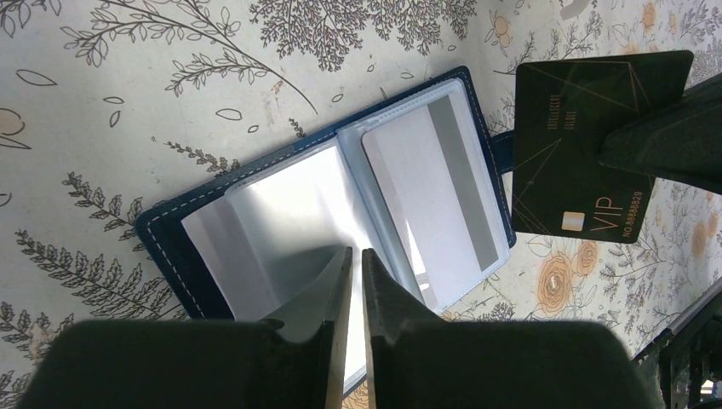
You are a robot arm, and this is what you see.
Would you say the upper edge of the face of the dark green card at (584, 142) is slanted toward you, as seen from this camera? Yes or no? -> Yes.
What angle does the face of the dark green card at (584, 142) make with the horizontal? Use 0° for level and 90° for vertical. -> 63 deg.
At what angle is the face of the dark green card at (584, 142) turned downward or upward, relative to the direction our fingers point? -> Upward by 13 deg.
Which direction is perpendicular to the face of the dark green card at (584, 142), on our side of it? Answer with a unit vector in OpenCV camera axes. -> [-0.40, 0.55, -0.74]
